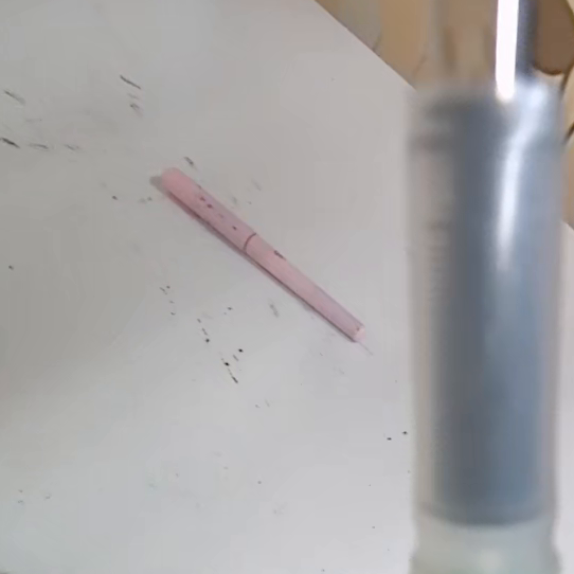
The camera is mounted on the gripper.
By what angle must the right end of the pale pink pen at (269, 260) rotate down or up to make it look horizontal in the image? turn it 40° up
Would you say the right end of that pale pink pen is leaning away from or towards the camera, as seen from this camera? towards the camera
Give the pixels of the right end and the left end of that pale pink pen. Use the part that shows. (362, 337) and (163, 172)
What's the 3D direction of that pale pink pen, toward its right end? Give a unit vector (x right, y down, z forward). (0.75, 0.56, -0.36)
